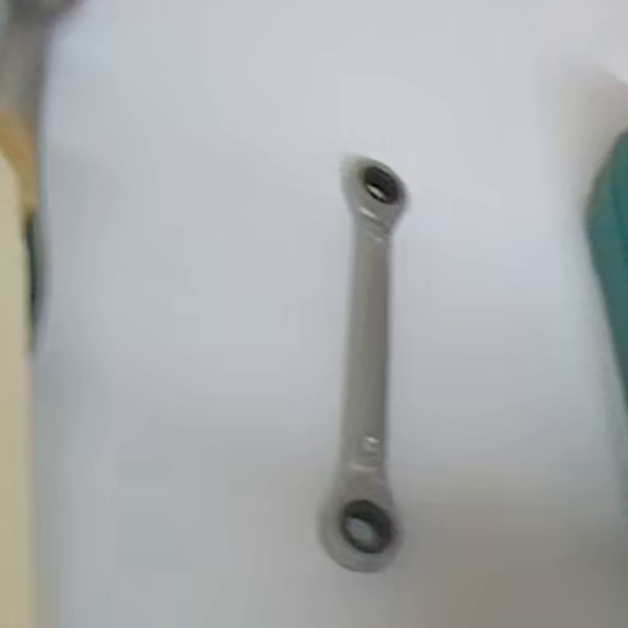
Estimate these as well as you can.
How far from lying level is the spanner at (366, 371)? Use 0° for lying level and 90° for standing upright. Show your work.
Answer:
Ends: upper (376, 161); lower (357, 570)
Axis, lower to upper (right, down, forward): x=0.10, y=-0.79, z=0.61
Up: x=0.38, y=-0.53, z=-0.76
Result: 1 degree
